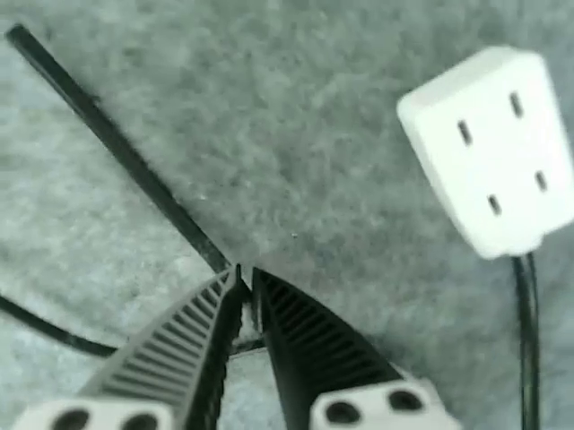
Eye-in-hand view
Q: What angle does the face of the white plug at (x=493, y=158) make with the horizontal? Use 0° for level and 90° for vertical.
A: 2 degrees.
